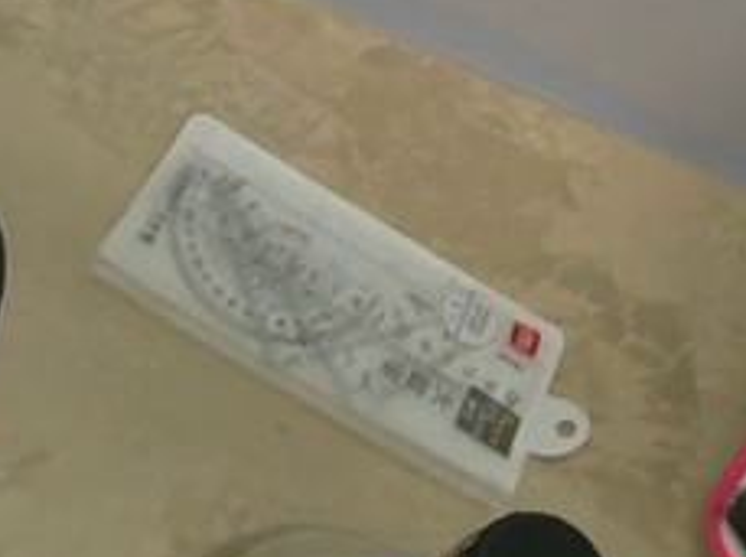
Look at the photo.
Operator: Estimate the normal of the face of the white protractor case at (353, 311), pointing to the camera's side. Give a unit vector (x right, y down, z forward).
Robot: x=0.34, y=-0.39, z=-0.85
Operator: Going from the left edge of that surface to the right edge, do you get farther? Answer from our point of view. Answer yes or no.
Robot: Yes.
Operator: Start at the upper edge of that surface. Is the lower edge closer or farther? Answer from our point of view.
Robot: Closer.
